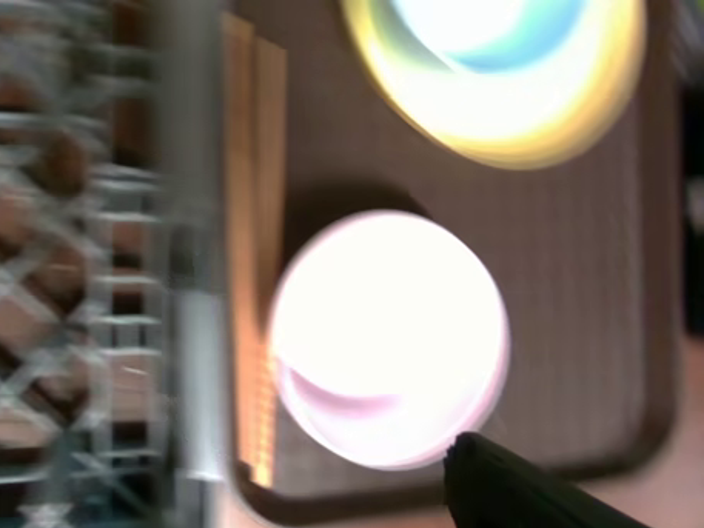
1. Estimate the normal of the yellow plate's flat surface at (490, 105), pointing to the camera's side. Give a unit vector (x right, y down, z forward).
x=0.46, y=0.05, z=-0.89
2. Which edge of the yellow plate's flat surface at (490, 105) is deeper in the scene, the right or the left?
the right edge
